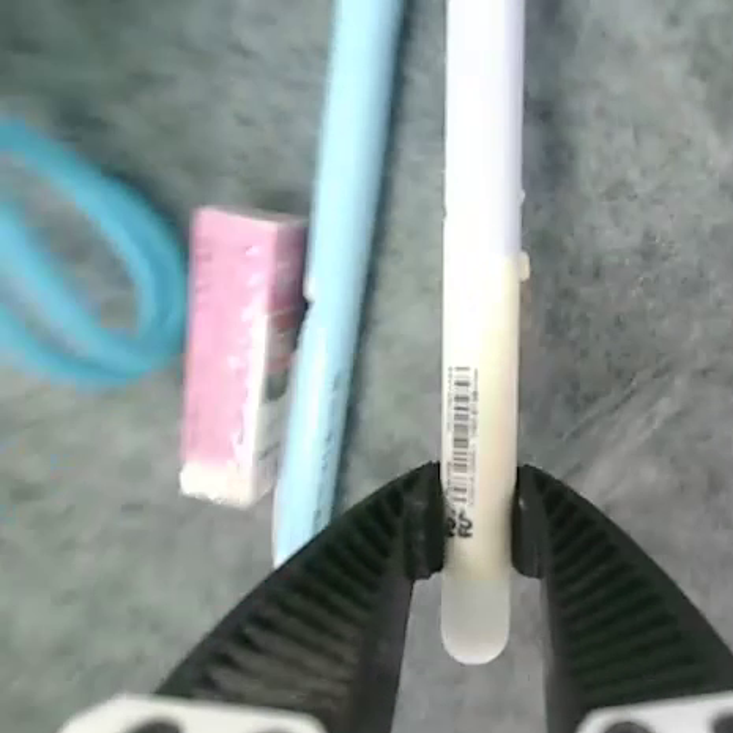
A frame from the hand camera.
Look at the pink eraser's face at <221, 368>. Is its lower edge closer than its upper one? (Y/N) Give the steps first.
Normal (right, down, forward): x=-0.17, y=0.26, z=-0.95
Result: N
